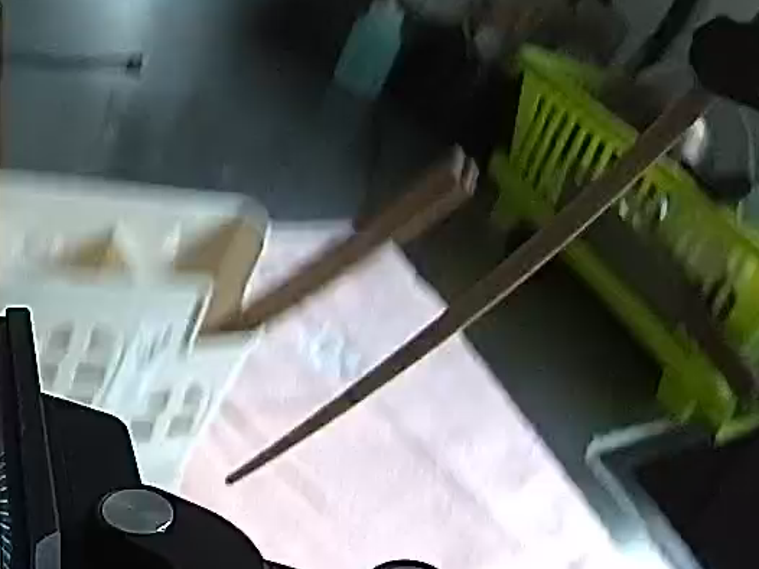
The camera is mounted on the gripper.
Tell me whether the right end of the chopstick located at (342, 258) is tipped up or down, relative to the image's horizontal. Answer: Up.
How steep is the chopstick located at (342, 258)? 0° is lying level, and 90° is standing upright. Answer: 63°.
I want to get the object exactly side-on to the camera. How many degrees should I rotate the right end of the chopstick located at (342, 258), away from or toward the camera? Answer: Turn it 32° away from the camera.
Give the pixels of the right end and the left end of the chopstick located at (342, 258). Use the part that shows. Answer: (475, 168) and (205, 342)
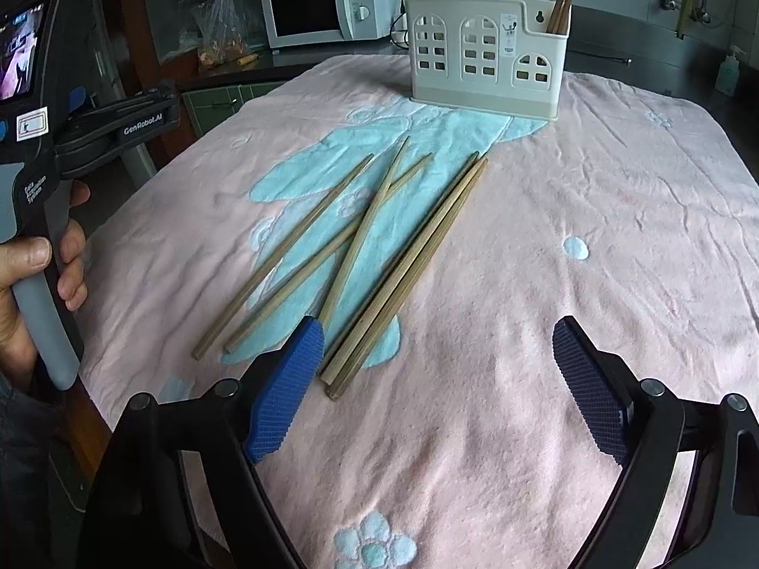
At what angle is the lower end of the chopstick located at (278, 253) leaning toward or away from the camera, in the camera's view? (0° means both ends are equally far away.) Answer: 27° toward.
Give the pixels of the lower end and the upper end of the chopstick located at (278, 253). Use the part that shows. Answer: (194, 358) and (373, 154)
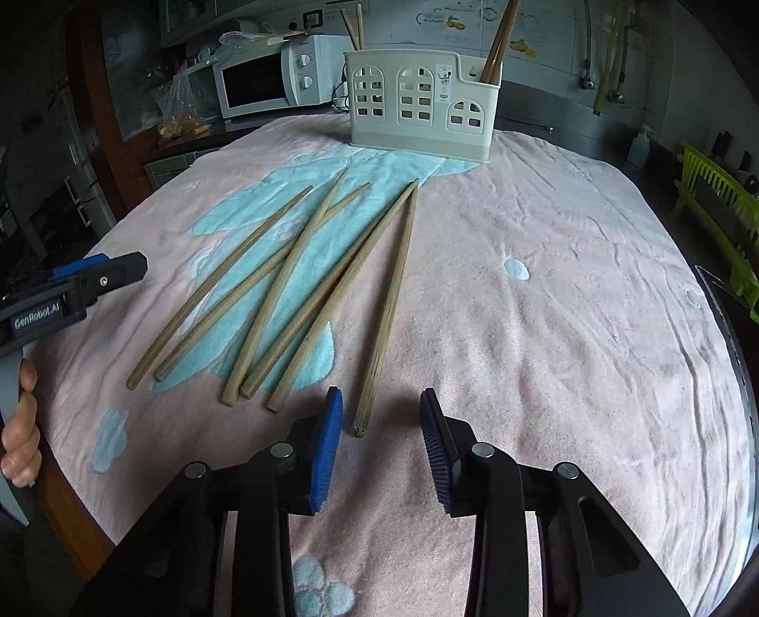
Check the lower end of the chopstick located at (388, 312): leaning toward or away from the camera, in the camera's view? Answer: Toward.
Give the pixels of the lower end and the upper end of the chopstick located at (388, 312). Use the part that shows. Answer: (357, 437) and (417, 187)
